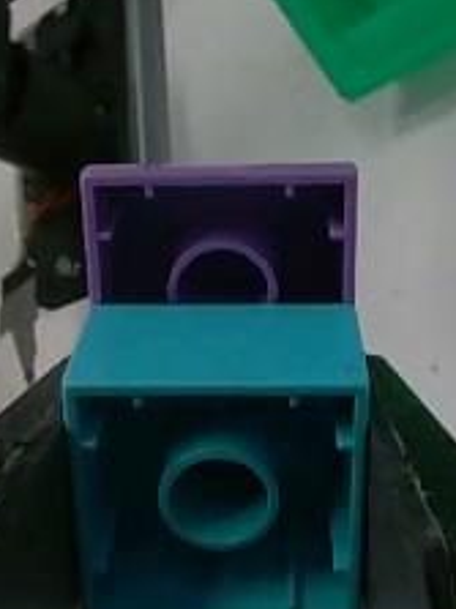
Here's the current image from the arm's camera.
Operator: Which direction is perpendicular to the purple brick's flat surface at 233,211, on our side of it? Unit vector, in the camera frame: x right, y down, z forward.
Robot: (-0.10, 0.49, -0.87)
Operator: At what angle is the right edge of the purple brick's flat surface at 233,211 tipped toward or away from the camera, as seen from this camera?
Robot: Toward by 6°
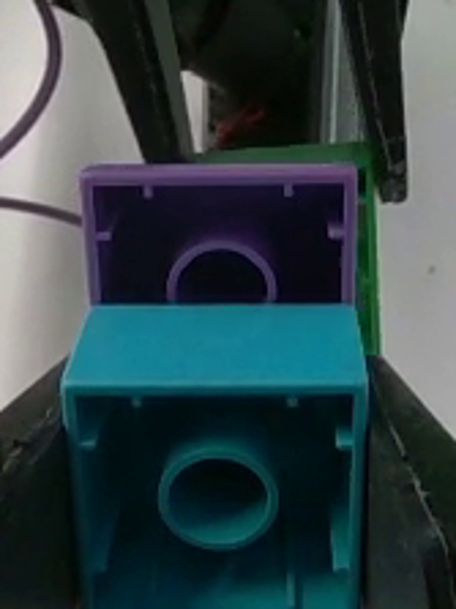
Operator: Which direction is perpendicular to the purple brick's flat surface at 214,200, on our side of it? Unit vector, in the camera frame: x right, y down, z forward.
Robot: (-0.08, 0.62, -0.78)
